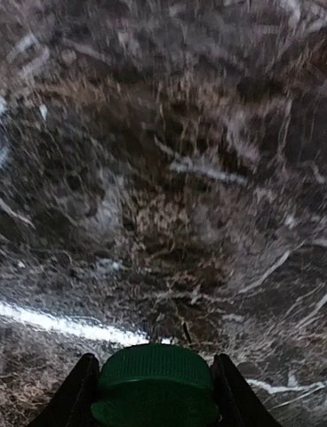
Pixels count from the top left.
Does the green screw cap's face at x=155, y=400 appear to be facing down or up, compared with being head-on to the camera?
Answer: down
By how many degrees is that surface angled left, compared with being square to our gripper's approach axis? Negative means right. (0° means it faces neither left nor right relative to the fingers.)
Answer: 0
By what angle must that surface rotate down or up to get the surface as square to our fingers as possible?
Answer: turn it 10° down
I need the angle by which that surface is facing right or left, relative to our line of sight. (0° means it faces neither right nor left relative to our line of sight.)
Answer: 0°
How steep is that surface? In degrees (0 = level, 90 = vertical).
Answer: 9°
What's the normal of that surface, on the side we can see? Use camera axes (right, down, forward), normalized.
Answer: (0.02, 0.27, -0.96)
